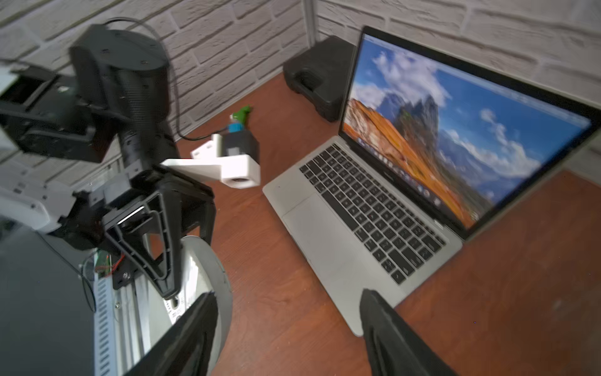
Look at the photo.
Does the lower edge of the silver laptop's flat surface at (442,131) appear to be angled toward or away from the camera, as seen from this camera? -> Away from the camera
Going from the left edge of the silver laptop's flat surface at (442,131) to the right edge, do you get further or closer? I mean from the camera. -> Closer
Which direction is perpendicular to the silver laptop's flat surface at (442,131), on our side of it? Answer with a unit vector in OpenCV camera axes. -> (-0.84, 0.39, -0.37)
